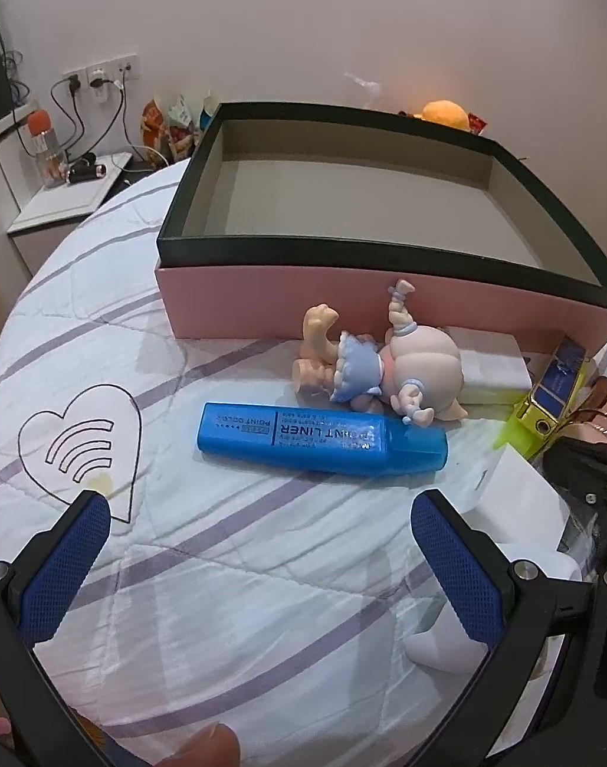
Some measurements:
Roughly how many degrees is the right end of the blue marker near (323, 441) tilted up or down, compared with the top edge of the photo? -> 5 deg down
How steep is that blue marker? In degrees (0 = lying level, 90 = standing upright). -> 1 deg
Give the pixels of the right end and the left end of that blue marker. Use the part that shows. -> (447, 450) and (198, 428)
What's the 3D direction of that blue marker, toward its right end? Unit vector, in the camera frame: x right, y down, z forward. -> [1.00, 0.09, 0.02]
